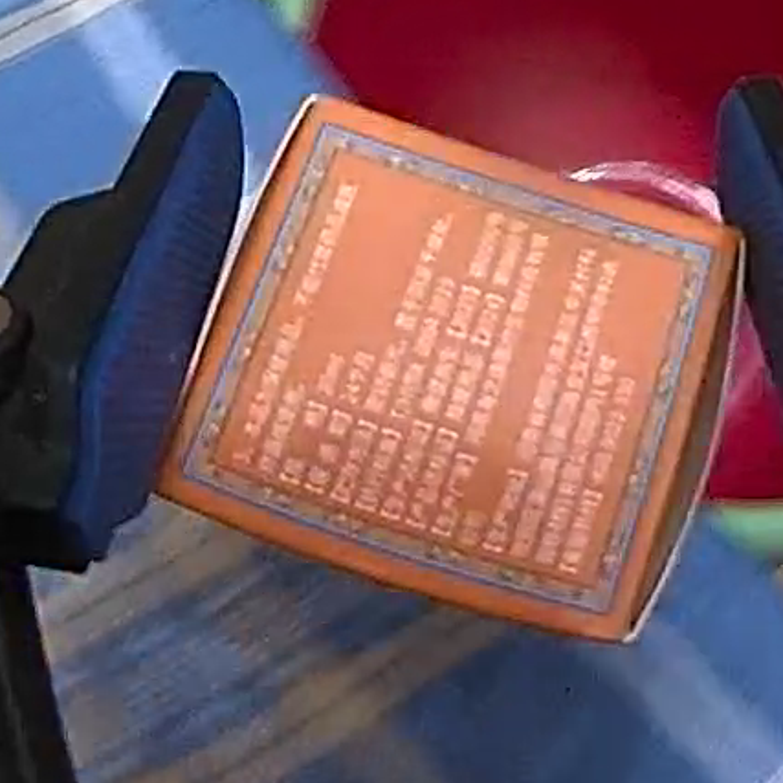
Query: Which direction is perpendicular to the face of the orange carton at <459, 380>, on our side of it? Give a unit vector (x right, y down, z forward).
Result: [-0.01, -0.16, -0.99]
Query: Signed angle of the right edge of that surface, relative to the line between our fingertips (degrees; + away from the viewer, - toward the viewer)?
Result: 3
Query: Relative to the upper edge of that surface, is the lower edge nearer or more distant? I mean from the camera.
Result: Nearer.
